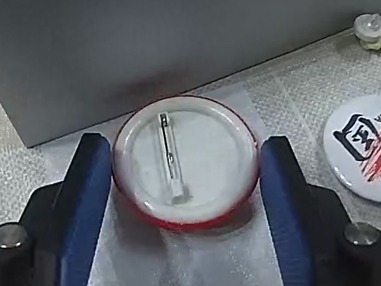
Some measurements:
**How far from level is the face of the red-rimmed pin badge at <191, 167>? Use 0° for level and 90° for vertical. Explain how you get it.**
Normal (right, down, forward): [-0.02, -0.46, -0.89]
Up: [0.02, -0.46, -0.89]
Result: 3°

